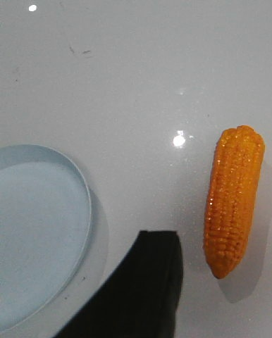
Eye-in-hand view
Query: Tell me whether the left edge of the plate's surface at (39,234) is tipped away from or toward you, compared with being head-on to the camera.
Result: away from me
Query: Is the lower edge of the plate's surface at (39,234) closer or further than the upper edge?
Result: closer
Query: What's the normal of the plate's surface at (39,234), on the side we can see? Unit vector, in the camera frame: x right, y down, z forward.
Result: [-0.32, -0.42, -0.85]
